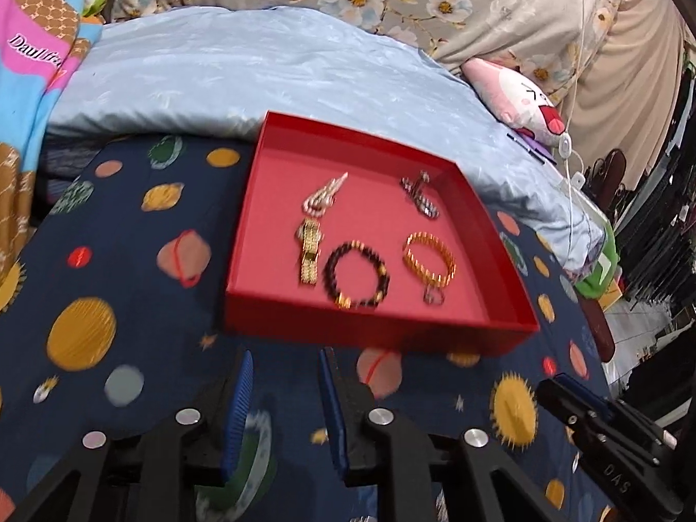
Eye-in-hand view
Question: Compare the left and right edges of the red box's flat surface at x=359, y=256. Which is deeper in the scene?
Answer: Right

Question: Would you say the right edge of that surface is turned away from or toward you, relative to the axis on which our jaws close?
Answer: Away

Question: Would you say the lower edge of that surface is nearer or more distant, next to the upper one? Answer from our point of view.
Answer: Nearer

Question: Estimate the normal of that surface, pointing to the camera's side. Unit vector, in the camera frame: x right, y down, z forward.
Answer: x=0.34, y=-0.64, z=-0.69

